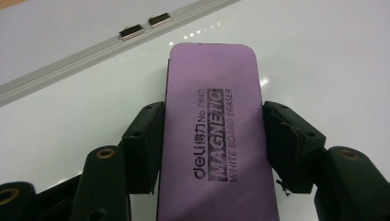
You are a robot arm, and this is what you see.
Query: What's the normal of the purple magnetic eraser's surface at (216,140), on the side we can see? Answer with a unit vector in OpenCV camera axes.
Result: (0.03, -0.41, -0.91)
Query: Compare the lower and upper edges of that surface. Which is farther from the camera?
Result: the upper edge
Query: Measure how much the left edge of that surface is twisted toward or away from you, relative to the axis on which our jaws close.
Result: toward me by 2°
